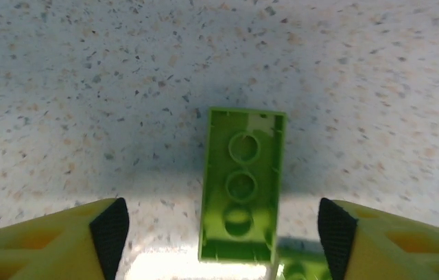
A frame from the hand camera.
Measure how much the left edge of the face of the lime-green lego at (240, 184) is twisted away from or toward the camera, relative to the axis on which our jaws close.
Toward by 3°.

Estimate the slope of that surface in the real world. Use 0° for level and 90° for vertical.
2°.

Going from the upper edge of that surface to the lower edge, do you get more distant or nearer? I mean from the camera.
More distant.

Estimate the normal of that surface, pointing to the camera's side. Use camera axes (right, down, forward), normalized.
(0.03, 0.16, -0.99)

